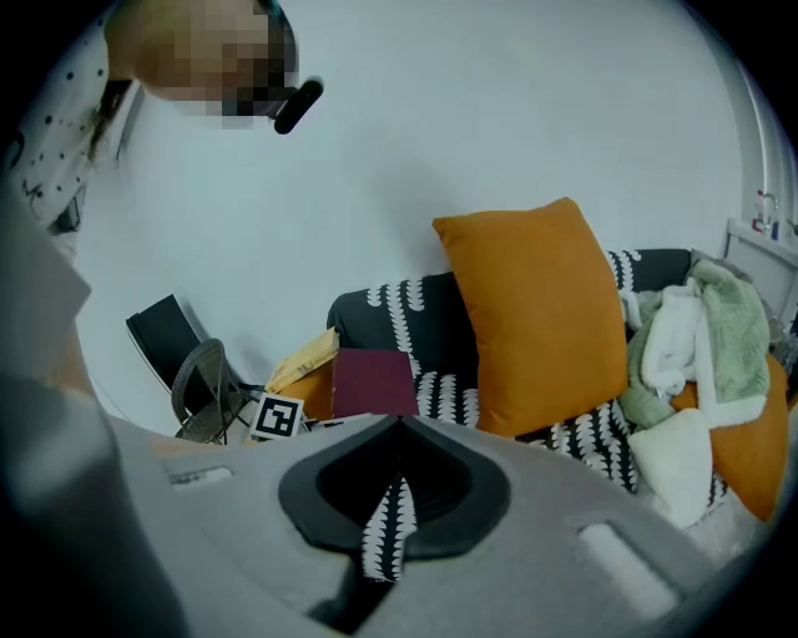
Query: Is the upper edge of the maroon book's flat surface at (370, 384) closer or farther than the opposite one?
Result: Farther.
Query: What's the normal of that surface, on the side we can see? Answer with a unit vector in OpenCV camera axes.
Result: x=0.21, y=-0.69, z=-0.70
